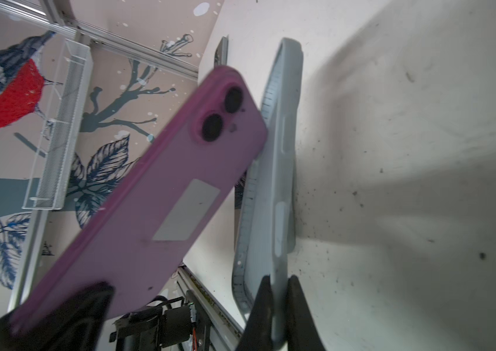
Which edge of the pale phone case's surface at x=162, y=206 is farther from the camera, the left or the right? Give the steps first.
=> Normal (right, down, forward): [0.68, 0.49, -0.55]
Result: right
